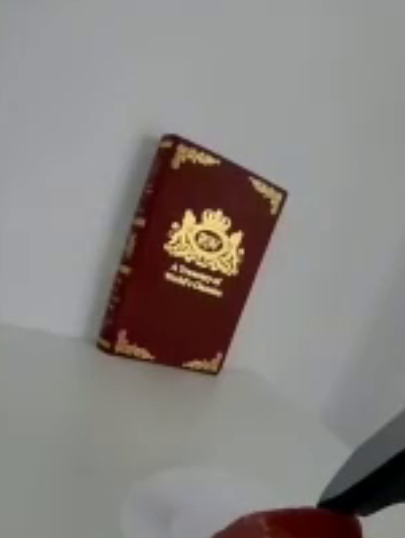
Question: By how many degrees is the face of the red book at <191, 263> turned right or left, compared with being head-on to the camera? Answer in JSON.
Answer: {"direction": "right", "degrees": 21}

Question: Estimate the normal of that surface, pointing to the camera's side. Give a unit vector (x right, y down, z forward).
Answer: (0.37, 0.15, -0.92)

